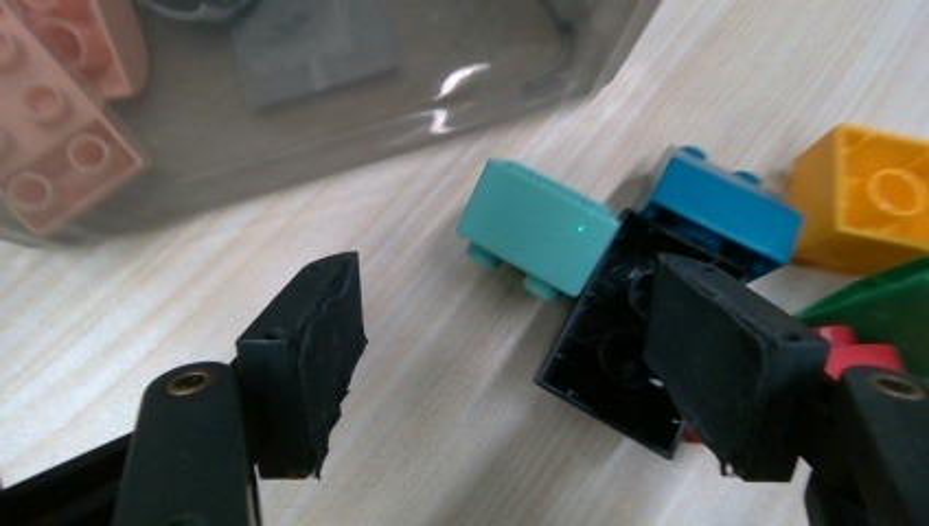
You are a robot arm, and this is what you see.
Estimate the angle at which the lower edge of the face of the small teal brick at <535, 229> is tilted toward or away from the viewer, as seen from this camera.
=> Away from the viewer by 4°.
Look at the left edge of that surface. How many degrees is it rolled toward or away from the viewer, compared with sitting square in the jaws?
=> Away from the viewer by 13°.
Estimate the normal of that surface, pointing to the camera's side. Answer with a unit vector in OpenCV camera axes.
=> [-0.23, 0.14, -0.96]
